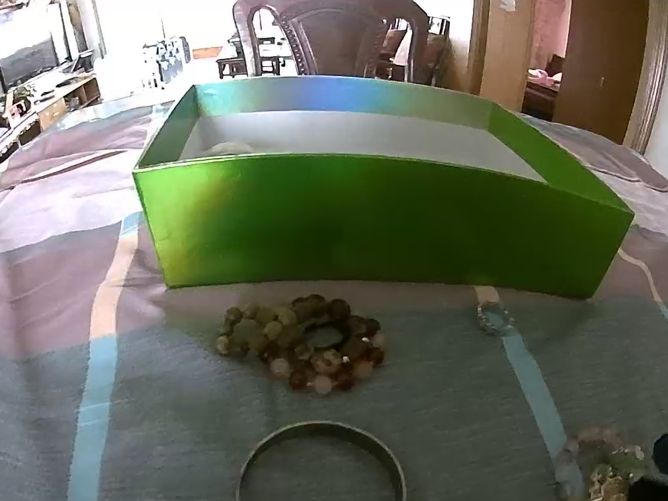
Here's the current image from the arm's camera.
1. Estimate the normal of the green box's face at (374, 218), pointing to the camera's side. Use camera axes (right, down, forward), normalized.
[0.13, 0.58, -0.81]
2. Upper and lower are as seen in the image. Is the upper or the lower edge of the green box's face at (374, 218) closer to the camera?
the upper edge
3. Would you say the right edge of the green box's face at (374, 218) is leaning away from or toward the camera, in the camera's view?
away from the camera
